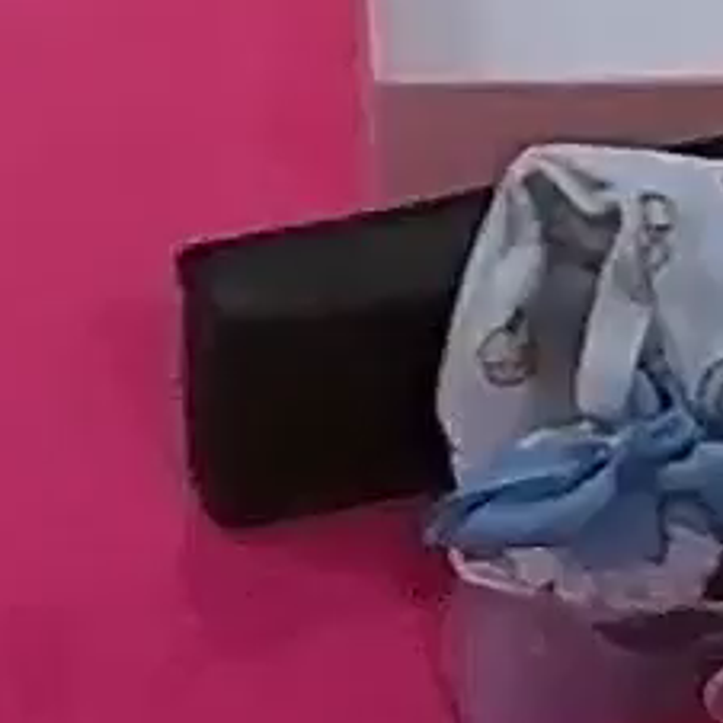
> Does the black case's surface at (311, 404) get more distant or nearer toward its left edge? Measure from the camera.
Nearer.
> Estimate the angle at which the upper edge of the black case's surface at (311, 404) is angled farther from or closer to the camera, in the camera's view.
Closer by 34°.
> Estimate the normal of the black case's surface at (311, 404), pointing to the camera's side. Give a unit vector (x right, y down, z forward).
x=0.26, y=0.53, z=-0.81
